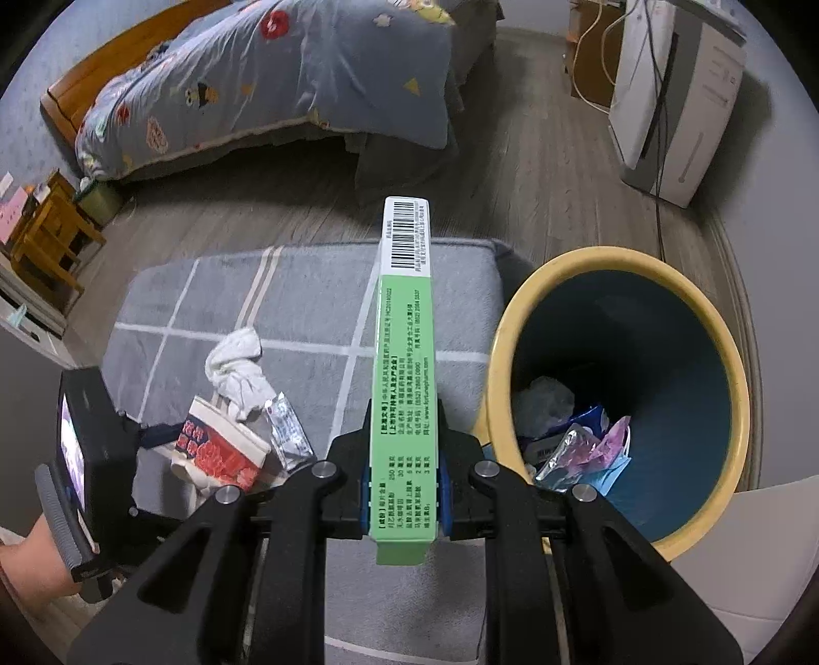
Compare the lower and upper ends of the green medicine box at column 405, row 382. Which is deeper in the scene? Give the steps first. Ends: lower column 405, row 565; upper column 405, row 197
Axis, upper to lower (right, down, forward): x=0.01, y=0.82, z=-0.57
Result: the upper end
